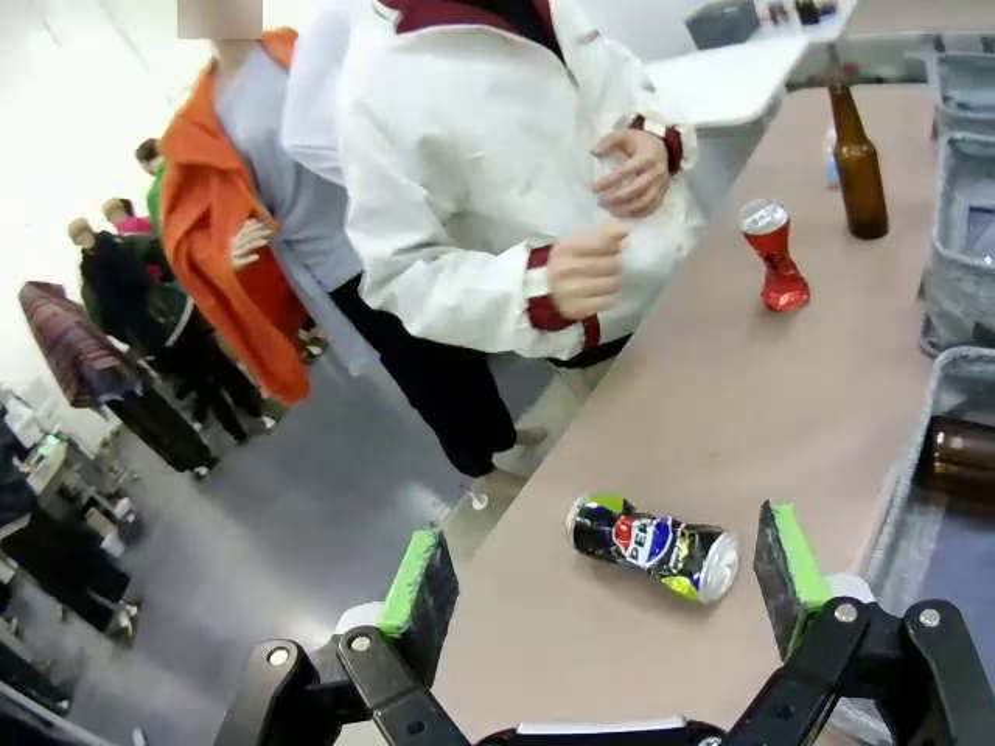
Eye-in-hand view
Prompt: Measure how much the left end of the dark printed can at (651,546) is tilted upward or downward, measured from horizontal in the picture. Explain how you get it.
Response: Ends: left (569,512); right (734,579)
Result: 22° upward.

